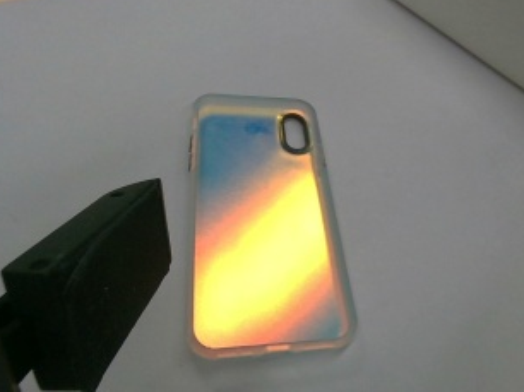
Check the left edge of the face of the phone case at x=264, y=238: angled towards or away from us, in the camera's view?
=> towards
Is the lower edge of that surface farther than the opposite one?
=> nope
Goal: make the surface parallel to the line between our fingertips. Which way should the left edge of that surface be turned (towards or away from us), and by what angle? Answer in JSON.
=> {"turn": "away", "degrees": 14}
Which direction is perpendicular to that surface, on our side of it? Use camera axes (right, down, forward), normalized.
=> x=0.13, y=-0.53, z=-0.83
